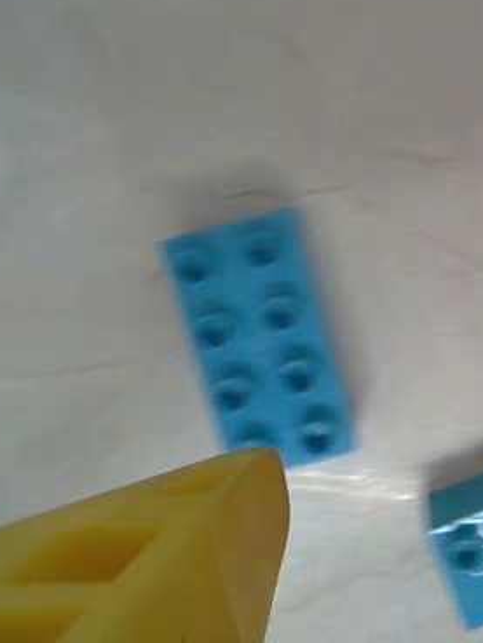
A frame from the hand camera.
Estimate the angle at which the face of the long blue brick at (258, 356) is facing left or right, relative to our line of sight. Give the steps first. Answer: Normal (right, down, forward): x=-0.14, y=0.19, z=-0.97
Result: left by 7°
